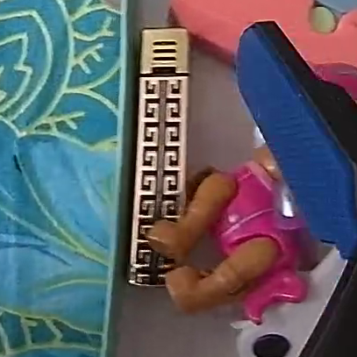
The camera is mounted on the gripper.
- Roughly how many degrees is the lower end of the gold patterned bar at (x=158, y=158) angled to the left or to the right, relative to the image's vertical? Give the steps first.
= Ends: lower (x=139, y=286); upper (x=171, y=27)
Result: to the left by 7 degrees
